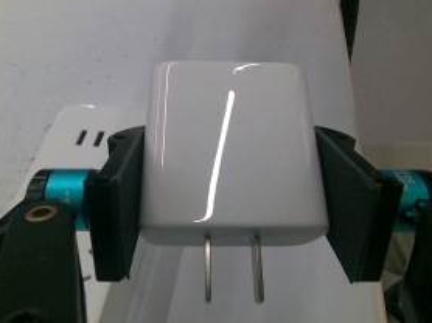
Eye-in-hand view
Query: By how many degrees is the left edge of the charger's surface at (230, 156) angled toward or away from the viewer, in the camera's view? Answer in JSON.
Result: {"direction": "toward", "degrees": 5}
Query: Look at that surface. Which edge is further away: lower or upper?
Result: the upper edge
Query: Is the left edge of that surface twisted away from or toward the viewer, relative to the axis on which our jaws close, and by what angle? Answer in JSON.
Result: {"direction": "none", "degrees": 0}
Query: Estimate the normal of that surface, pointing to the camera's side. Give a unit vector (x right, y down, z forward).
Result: x=0.04, y=-0.41, z=-0.91
